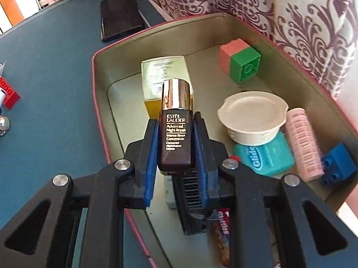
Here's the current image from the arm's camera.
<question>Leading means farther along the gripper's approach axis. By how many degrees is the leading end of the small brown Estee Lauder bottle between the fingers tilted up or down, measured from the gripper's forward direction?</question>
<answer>34 deg up.</answer>
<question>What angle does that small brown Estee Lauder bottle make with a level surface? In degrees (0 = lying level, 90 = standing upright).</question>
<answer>2 deg.</answer>
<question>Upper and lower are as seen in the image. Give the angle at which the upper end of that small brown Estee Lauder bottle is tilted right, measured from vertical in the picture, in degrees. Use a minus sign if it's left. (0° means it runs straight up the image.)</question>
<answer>0</answer>
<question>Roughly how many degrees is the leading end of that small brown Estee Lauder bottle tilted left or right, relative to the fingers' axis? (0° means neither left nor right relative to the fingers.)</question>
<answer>0 deg.</answer>
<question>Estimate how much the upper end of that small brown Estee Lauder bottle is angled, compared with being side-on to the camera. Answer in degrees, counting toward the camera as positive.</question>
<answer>-28</answer>
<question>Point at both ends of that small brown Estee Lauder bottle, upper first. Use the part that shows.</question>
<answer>176,77 and 176,176</answer>
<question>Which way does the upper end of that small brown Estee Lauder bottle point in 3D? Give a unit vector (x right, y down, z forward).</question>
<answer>[0.00, -0.91, 0.41]</answer>
